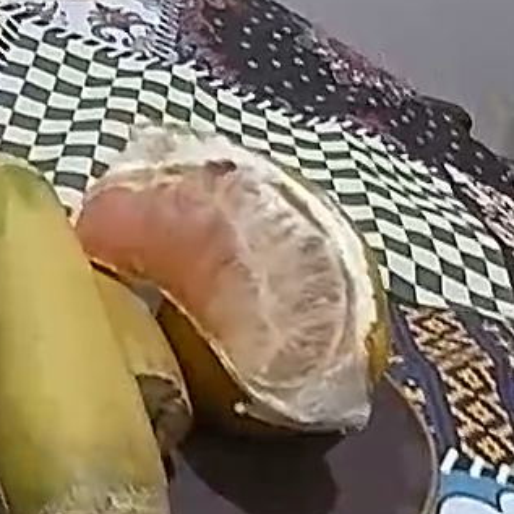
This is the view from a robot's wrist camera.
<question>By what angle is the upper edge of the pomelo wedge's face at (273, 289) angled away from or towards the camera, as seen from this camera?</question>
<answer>away by 28°</answer>
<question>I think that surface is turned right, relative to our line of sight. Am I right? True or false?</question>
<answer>false</answer>
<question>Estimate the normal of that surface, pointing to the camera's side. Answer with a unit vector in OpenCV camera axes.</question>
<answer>(-0.35, -0.47, -0.81)</answer>
